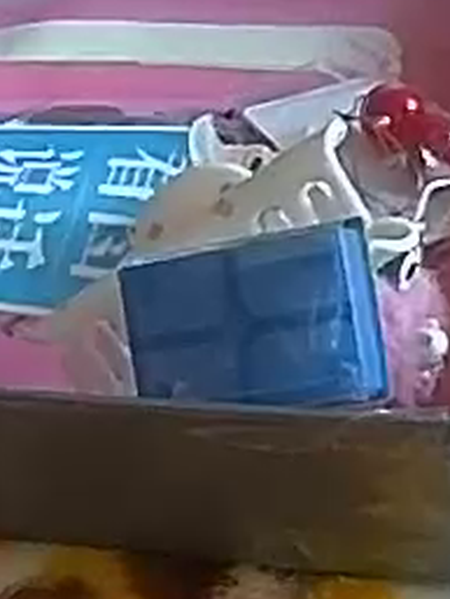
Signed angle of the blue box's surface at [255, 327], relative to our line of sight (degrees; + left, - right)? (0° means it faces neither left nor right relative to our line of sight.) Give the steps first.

Normal (right, down, forward): x=-0.26, y=0.00, z=-0.97
Result: 14

